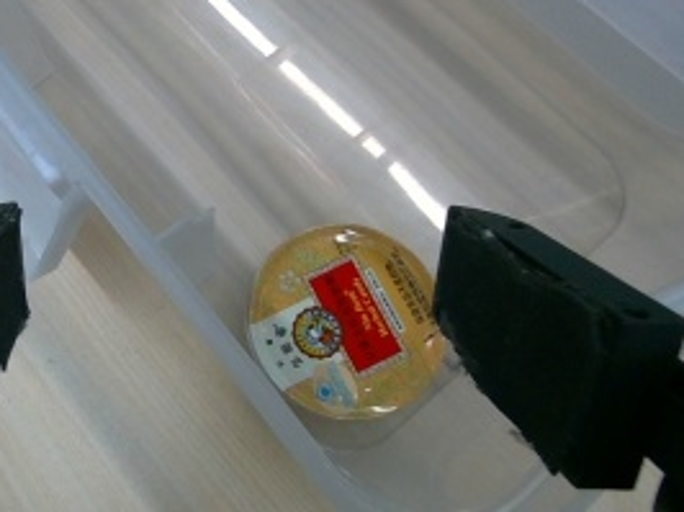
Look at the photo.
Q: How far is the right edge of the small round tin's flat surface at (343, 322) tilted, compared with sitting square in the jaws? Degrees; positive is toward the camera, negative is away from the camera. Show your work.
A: Normal (right, down, forward): (0.18, -0.19, -0.97)
Line between the fingertips: (0.96, -0.01, 0.28)
Result: 6
